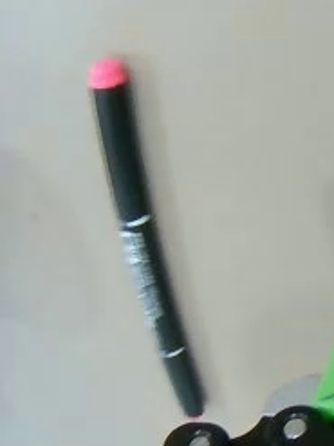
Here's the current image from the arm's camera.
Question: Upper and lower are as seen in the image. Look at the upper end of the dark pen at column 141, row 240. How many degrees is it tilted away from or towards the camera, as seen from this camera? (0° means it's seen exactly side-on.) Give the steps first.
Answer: Ends: upper column 107, row 59; lower column 196, row 416
Axis, lower to upper (right, down, forward): (-0.19, -0.87, -0.46)
Result: 31 degrees towards the camera

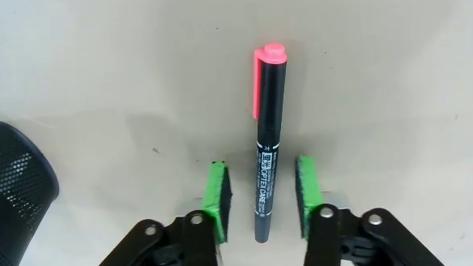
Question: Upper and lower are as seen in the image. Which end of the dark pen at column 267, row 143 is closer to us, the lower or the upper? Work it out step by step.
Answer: Ends: lower column 262, row 243; upper column 271, row 43
Axis, upper to lower (right, down, forward): (0.02, 0.81, 0.59)
Result: The upper end

